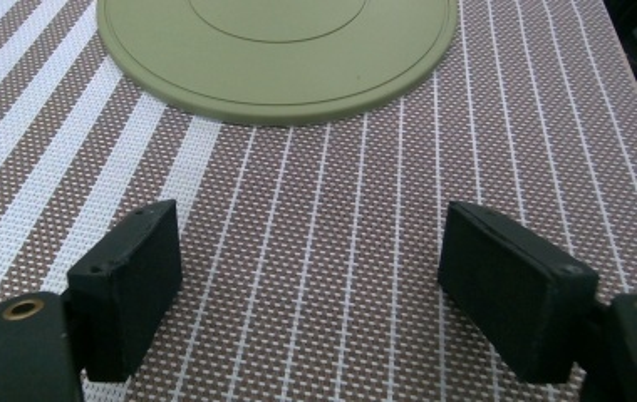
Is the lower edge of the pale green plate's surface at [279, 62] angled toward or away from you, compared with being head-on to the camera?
Toward me
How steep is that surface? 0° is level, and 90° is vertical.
1°
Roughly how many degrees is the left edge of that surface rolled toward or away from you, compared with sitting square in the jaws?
0°
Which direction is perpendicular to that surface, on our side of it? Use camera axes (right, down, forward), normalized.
(0.10, -0.48, -0.87)
